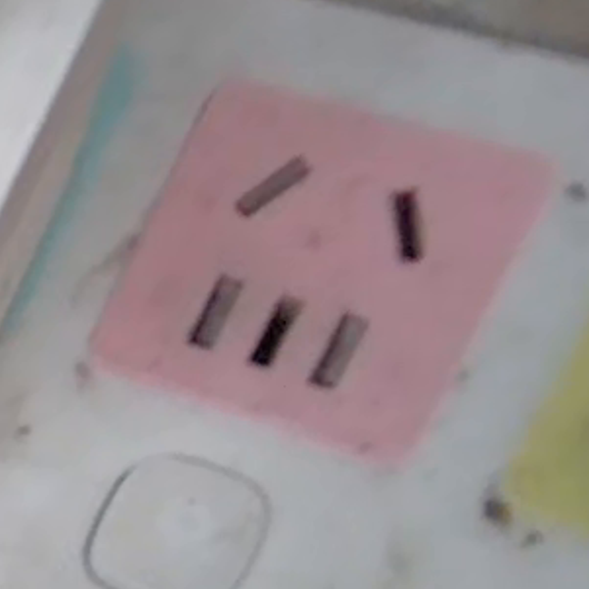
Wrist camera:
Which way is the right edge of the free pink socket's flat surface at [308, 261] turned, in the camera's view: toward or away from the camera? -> away
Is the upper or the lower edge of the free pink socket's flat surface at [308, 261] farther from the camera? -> upper
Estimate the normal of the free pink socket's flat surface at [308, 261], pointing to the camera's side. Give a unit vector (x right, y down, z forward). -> x=0.22, y=-0.32, z=-0.92
